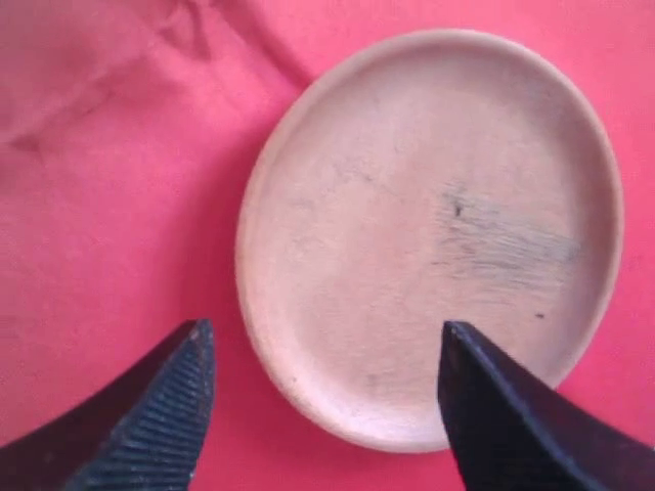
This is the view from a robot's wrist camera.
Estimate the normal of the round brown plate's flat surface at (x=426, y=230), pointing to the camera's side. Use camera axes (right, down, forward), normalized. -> x=0.26, y=0.21, z=-0.94
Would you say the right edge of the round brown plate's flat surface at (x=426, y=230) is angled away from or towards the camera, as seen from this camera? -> Away.
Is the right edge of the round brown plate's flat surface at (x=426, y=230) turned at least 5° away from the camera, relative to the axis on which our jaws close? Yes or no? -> Yes.
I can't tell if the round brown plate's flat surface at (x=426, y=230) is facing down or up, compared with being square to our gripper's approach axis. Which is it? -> Up.
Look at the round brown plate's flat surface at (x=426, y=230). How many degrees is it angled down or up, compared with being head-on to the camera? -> Down by 11°.
